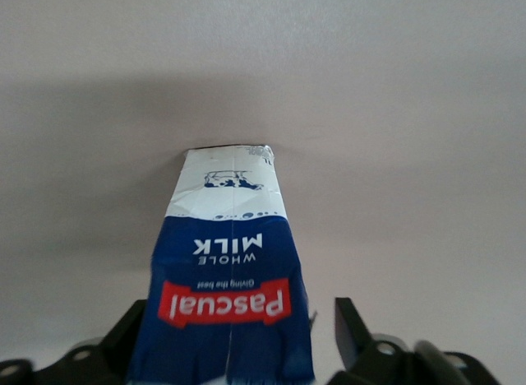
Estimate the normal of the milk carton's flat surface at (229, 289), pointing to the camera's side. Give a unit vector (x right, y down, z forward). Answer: (0.02, -0.84, -0.54)
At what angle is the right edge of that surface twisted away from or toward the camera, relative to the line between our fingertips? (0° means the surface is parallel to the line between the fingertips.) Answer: 2 degrees away
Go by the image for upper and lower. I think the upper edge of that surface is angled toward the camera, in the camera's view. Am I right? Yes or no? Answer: No
